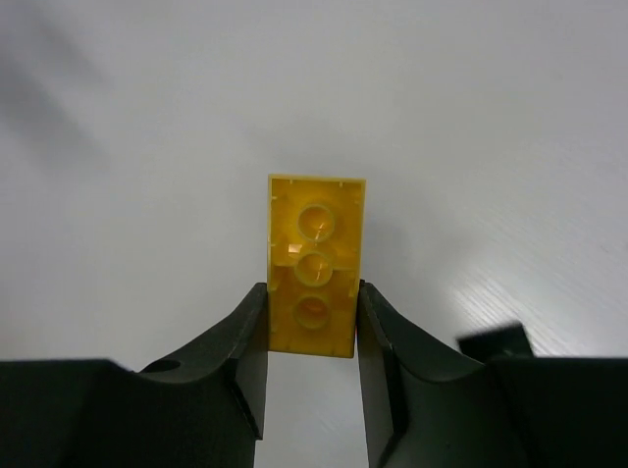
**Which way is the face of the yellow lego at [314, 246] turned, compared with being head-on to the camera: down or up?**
Down

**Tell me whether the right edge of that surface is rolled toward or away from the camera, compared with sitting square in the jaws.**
Toward

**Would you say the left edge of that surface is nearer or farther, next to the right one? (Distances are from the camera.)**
Farther

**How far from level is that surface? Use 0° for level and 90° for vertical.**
14°

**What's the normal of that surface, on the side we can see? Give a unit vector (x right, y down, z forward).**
[-0.16, 0.12, -0.98]

